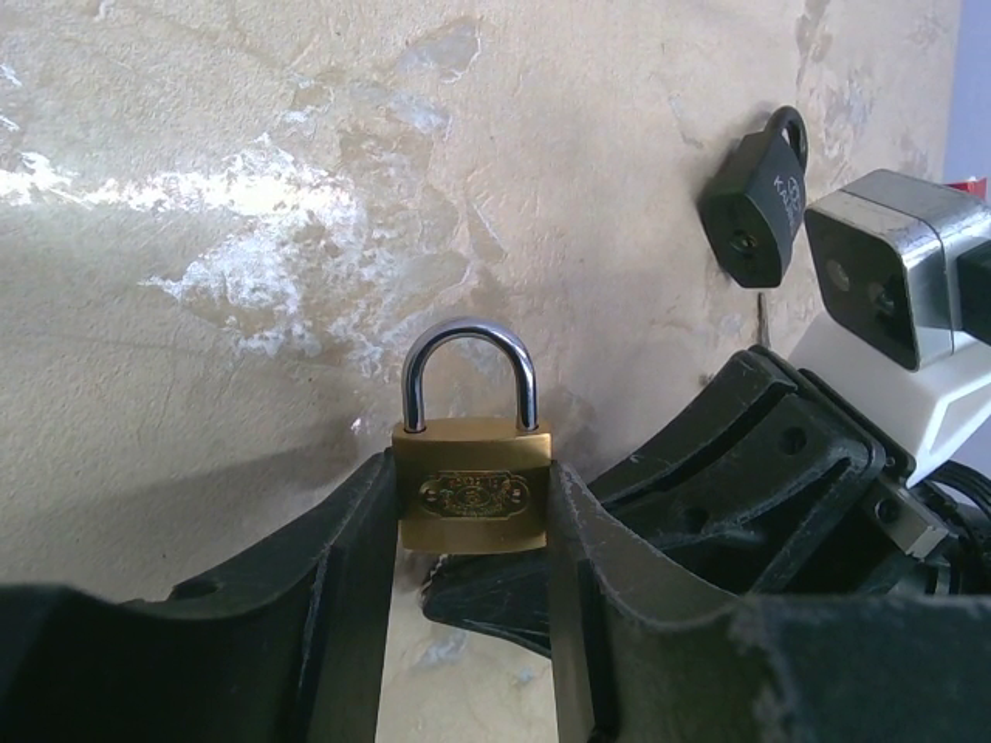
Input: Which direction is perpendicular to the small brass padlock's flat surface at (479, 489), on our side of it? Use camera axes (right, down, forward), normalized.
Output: (-0.03, 0.36, -0.93)
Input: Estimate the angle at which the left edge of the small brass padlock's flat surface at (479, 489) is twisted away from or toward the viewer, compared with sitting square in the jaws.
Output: Away by 2°
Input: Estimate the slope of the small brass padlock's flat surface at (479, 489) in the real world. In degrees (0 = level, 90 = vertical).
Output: 44°
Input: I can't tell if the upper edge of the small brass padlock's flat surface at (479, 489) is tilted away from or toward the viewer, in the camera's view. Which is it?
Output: Toward
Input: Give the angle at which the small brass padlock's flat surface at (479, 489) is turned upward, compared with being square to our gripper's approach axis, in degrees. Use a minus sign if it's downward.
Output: 27
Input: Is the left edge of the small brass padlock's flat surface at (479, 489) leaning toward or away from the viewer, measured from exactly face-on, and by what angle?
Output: Away by 4°
